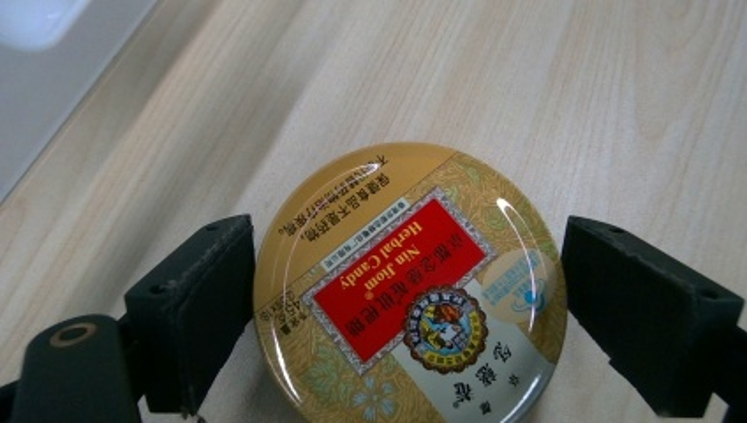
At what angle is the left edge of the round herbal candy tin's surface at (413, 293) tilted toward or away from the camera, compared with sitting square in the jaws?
0°.

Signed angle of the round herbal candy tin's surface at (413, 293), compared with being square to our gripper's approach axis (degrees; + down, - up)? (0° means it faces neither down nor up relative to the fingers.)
-32

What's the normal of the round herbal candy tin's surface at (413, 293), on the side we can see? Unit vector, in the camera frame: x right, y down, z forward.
x=0.00, y=-0.25, z=-0.97

